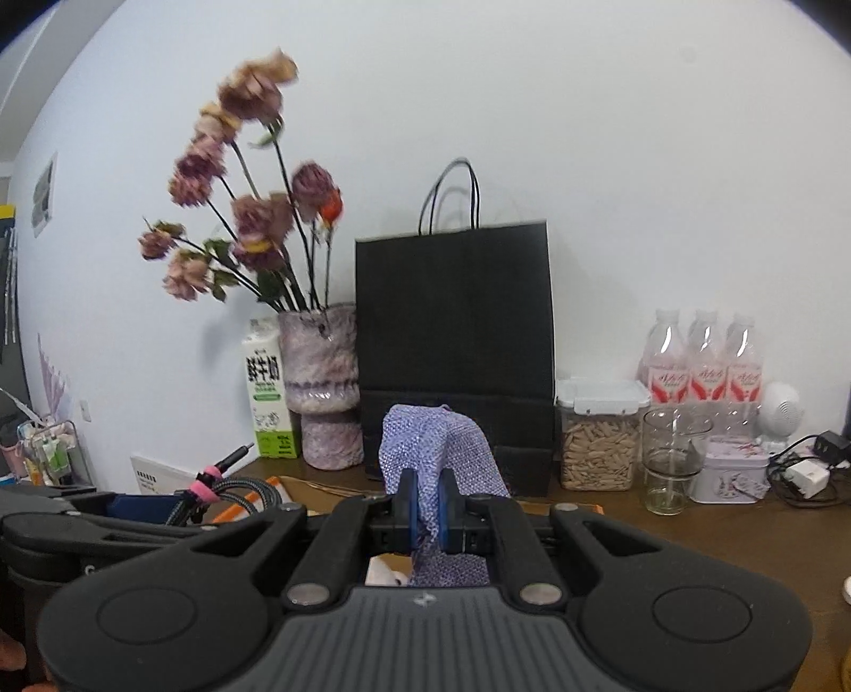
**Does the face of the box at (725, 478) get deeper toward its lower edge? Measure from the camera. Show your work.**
Normal (right, down, forward): [-0.41, 0.07, -0.91]
Result: Yes

